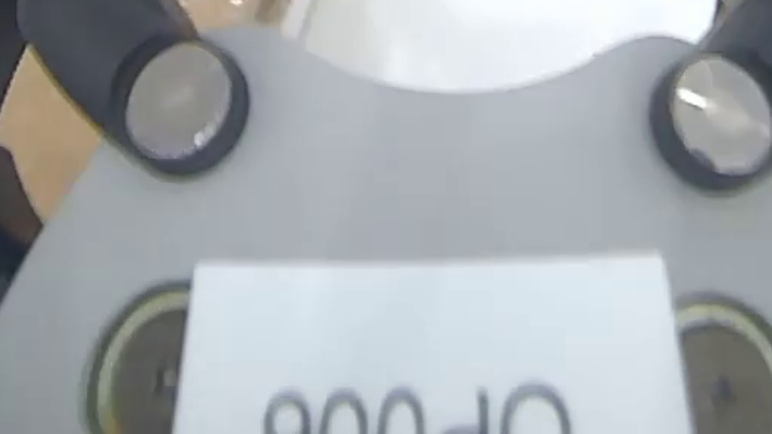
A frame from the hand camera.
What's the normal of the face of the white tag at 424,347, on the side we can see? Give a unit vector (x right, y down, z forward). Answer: x=-0.07, y=-0.32, z=-0.95
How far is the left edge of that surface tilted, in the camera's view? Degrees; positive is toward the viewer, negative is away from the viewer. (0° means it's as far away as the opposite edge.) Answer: -2
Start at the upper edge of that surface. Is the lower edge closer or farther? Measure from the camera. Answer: closer
